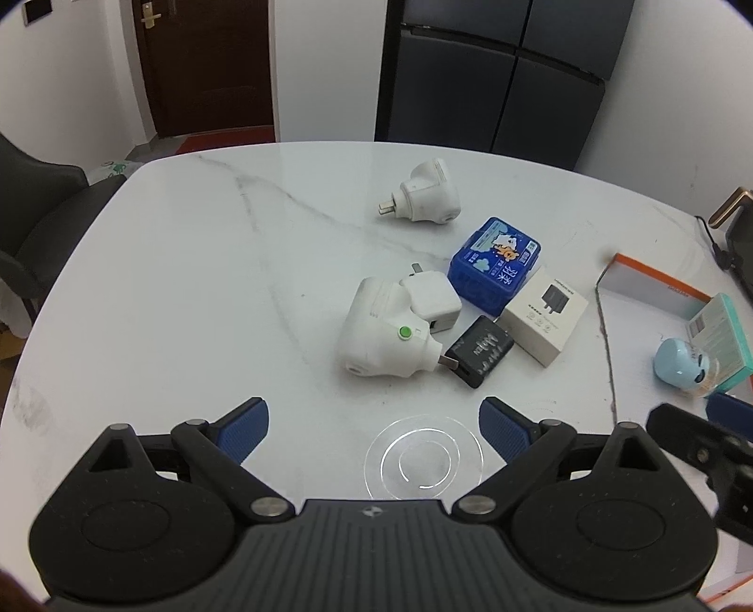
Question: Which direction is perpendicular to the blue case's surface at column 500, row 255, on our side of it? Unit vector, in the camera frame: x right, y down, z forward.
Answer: [0.09, -0.61, -0.79]

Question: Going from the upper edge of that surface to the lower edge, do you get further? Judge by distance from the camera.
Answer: No

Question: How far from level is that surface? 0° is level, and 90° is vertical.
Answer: 1 degree

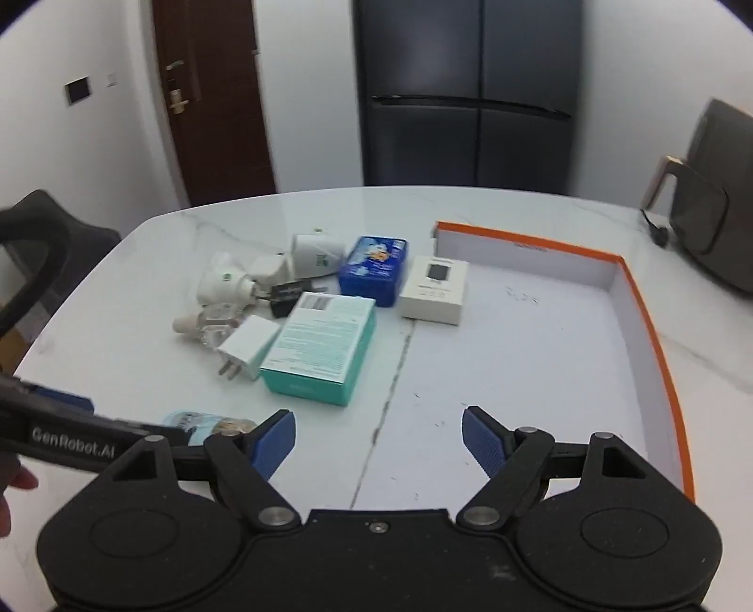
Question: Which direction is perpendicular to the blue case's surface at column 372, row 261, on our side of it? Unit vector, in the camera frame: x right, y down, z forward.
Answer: [-0.05, -0.78, -0.63]

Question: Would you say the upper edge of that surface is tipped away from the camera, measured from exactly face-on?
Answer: Yes

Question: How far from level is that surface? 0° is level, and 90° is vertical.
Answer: 1 degree

